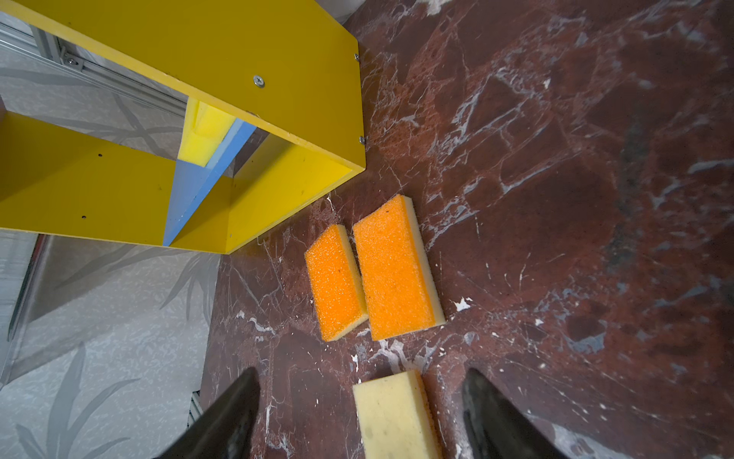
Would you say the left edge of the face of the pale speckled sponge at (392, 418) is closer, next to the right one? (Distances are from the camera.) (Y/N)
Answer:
N
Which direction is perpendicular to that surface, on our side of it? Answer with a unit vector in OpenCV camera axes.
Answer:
x=-0.70, y=-0.17, z=-0.69
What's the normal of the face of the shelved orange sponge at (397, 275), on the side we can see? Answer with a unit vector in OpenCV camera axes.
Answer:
x=-0.71, y=-0.17, z=-0.69
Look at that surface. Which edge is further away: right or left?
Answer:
The left edge
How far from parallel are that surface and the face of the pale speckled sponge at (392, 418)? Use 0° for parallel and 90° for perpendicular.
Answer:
0°
